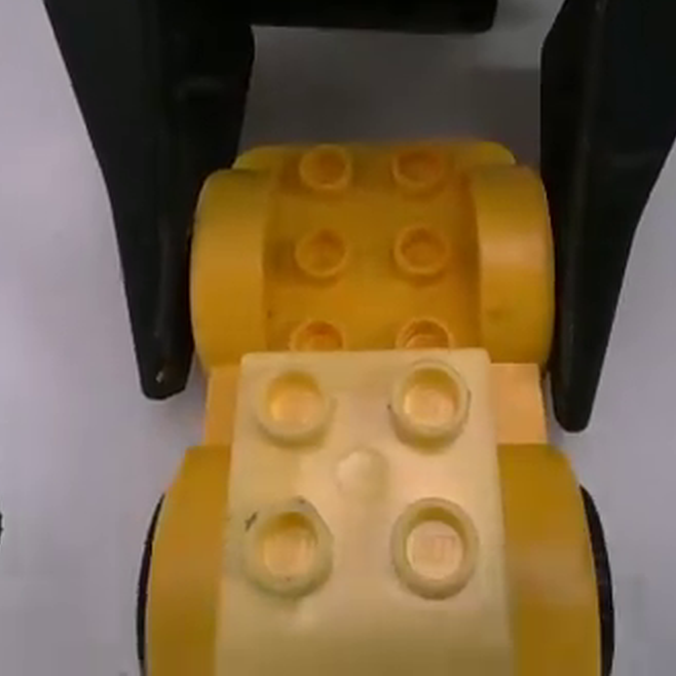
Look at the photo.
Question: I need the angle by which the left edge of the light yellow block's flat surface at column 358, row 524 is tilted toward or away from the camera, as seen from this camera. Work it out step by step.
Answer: Normal (right, down, forward): [-0.09, -0.31, -0.95]
Result: 4 deg away

